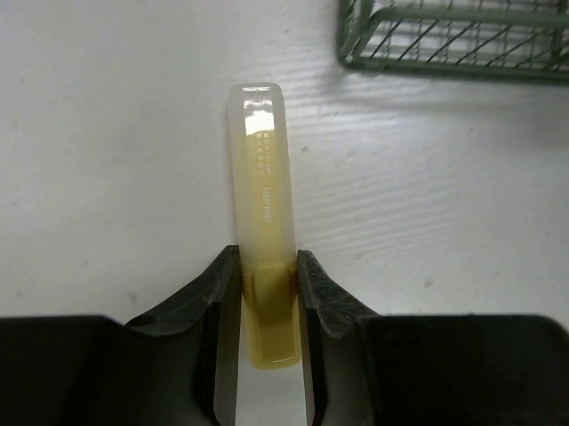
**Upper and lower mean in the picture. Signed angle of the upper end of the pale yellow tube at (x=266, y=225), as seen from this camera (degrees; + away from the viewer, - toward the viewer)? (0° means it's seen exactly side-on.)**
1

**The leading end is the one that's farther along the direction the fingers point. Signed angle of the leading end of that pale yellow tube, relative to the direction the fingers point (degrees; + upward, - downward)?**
38

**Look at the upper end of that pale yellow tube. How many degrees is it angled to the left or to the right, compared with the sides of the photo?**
5° left

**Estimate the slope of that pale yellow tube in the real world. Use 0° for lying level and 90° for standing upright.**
4°

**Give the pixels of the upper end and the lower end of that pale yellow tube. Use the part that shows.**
(x=255, y=83) and (x=278, y=368)

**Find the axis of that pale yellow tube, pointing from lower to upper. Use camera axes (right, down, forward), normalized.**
[-0.08, -1.00, 0.04]

